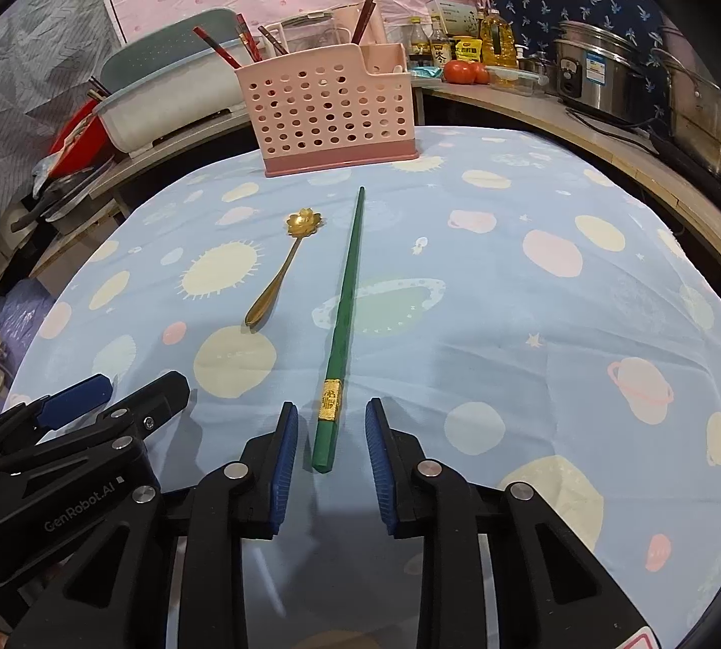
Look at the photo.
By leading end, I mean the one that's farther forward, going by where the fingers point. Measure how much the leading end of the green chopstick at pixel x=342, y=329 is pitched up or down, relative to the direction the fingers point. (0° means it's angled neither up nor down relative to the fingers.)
35 degrees up
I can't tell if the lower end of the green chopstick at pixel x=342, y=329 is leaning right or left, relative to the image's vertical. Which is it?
Left
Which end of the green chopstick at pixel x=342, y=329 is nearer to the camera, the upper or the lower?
Lower
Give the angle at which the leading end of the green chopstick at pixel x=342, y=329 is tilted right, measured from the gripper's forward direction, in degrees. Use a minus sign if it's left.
9
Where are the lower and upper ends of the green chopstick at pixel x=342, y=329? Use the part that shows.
x=321, y=472 and x=362, y=186
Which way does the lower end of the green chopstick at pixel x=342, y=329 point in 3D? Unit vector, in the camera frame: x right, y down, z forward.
(-0.07, 0.74, -0.67)
